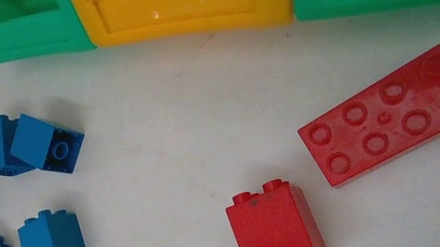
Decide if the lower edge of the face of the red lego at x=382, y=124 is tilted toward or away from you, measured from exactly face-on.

Toward.

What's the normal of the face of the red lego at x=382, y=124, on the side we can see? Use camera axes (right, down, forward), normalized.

[-0.39, -0.19, -0.90]

